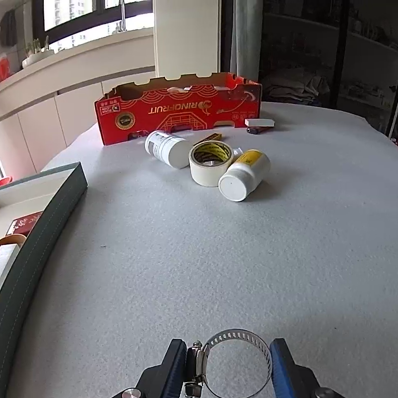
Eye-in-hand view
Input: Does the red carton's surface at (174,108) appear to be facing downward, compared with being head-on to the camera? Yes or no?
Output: Yes.
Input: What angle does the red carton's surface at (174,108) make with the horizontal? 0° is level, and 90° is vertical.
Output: 89°.
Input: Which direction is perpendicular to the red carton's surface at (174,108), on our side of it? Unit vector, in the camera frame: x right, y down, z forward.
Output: [0.15, 0.55, -0.82]
